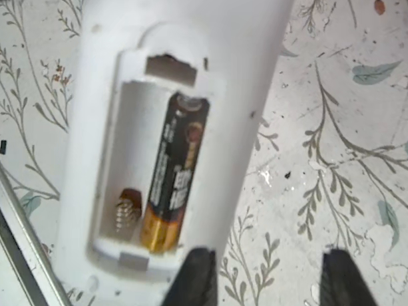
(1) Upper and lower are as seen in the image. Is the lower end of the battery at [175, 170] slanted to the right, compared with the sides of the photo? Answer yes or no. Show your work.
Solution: Ends: lower [156, 253]; upper [192, 95]
Result: no
